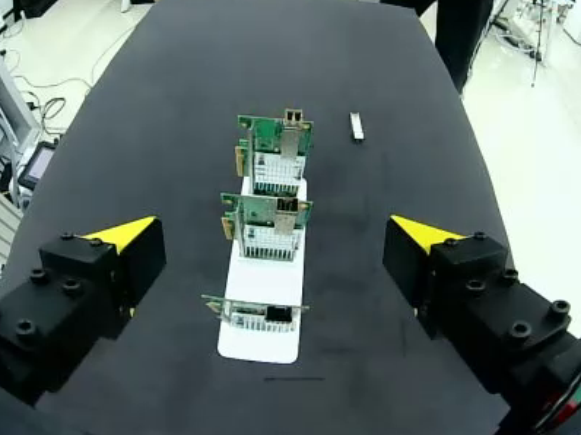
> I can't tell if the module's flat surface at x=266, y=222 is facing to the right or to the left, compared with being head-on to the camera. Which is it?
To the left.
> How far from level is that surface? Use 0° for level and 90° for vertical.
86°.
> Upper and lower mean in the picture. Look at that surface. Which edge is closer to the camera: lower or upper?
The upper edge.
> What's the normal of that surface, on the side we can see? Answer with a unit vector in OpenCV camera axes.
x=-0.16, y=0.87, z=-0.47
